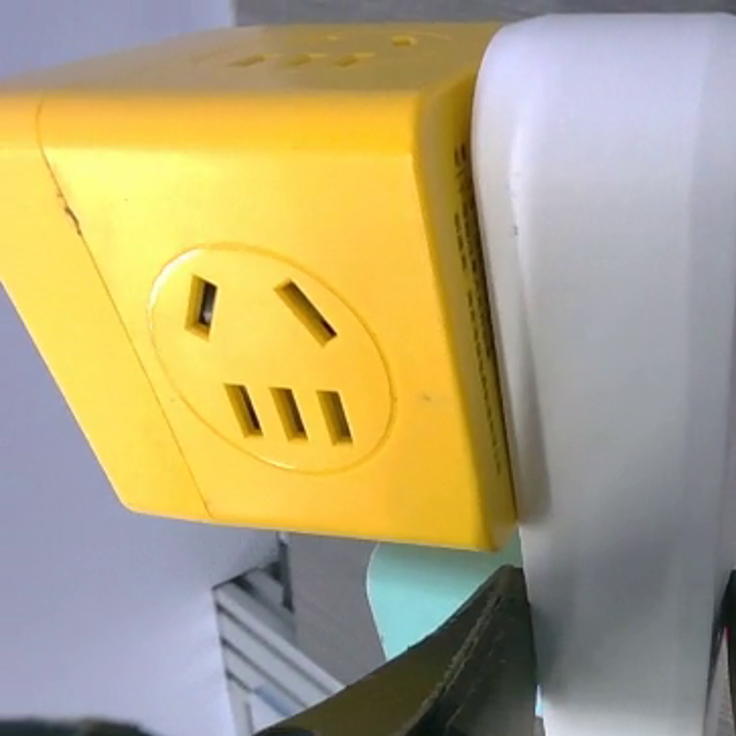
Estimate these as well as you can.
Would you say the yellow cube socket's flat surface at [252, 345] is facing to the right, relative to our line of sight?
no
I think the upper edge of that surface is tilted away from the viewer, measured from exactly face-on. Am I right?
no
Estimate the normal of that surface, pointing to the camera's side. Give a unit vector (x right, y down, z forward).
x=-0.41, y=0.46, z=-0.79
